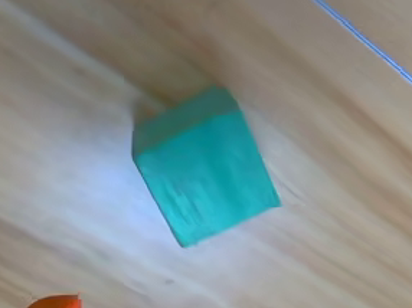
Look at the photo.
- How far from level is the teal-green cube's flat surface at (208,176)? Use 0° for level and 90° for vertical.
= 2°
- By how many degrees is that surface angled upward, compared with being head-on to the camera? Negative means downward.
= -18
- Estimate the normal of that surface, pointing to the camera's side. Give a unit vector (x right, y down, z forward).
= (0.12, 0.28, -0.95)
